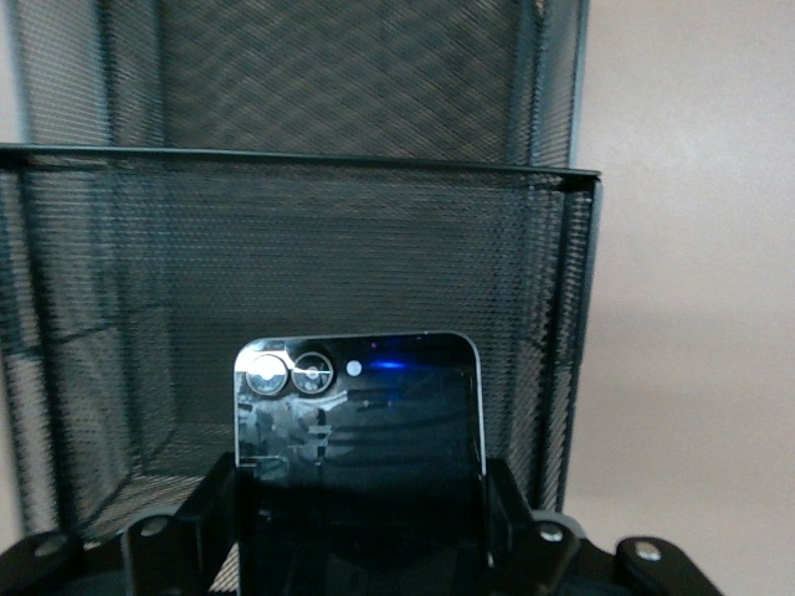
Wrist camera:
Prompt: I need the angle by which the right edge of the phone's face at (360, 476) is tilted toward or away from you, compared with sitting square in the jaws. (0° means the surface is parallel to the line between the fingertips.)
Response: 2 degrees toward me

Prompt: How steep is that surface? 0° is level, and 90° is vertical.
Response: 17 degrees

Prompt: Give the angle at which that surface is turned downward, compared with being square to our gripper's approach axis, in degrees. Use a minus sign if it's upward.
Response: -13

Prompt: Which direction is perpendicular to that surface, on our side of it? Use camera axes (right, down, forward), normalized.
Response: [-0.03, -0.11, -0.99]

